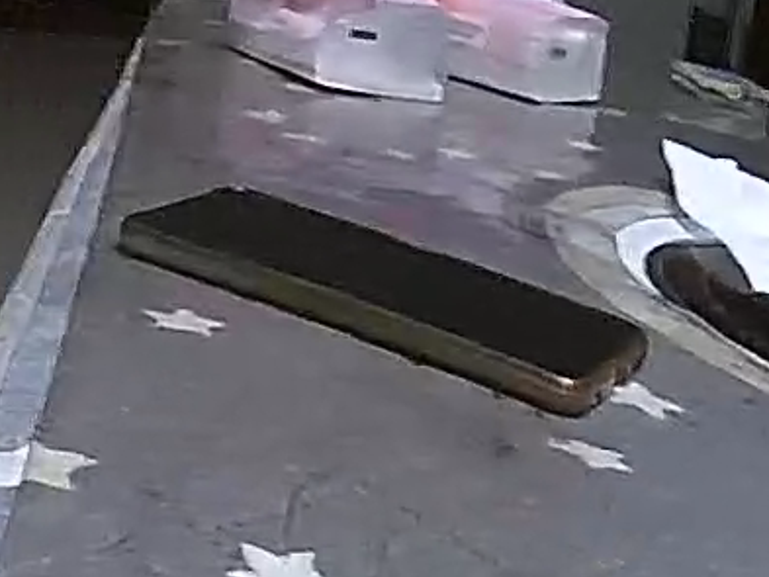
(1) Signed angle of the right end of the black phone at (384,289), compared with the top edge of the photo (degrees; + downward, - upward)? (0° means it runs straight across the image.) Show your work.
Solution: Ends: right (635,390); left (128,200)
Result: 21
